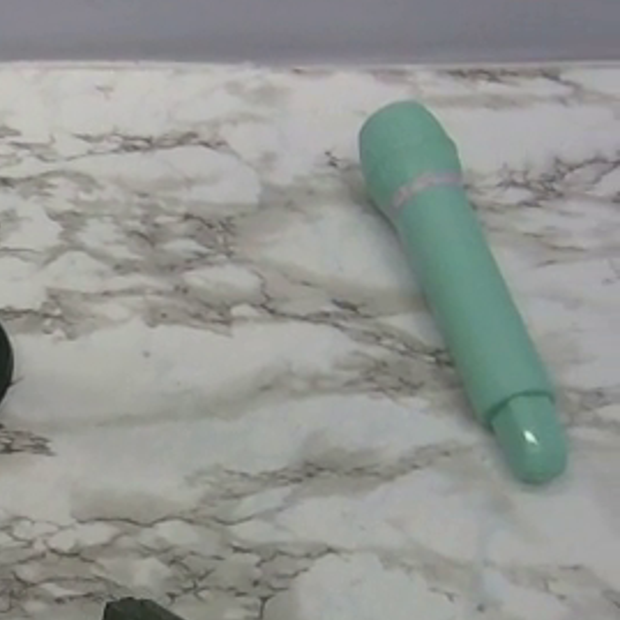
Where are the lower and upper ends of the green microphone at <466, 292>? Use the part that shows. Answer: <549, 480> and <384, 107>
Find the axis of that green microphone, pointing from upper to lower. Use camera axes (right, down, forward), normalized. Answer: x=0.27, y=0.78, z=-0.57
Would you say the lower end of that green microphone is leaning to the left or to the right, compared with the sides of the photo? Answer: To the right.
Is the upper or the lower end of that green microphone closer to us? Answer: The lower end.
